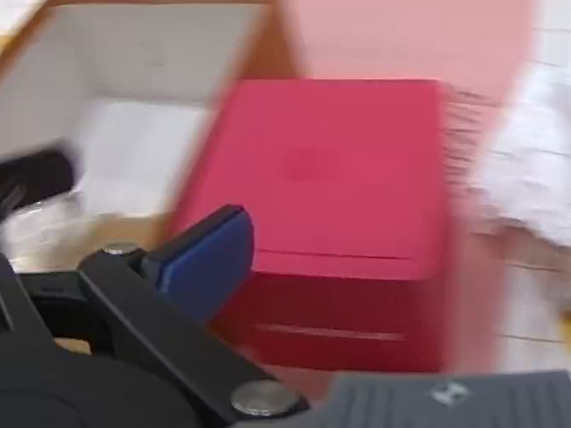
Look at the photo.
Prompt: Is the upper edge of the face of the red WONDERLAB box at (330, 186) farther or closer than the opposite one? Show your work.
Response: Normal (right, down, forward): x=-0.25, y=-0.57, z=-0.78
Result: Farther

